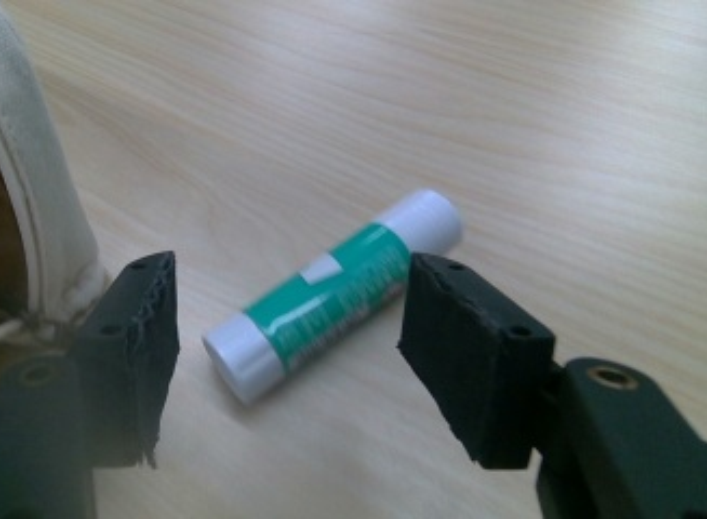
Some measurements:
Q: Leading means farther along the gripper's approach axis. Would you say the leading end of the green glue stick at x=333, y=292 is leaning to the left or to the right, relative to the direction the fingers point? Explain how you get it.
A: Ends: right x=451, y=204; left x=221, y=375
Axis, left to right (right, down, forward): x=0.71, y=-0.53, z=0.46
Fingers: x=-0.21, y=-0.31, z=0.93
Result: Right
